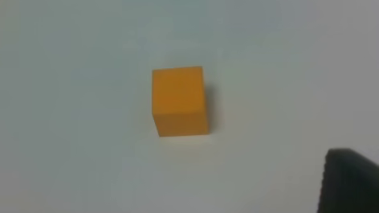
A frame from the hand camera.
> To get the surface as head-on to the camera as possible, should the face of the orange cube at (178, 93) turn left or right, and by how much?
Turn it 7° right.
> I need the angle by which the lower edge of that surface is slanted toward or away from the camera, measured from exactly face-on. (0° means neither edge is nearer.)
30° toward.
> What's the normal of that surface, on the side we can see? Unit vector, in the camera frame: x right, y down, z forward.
(-0.09, -0.48, -0.87)
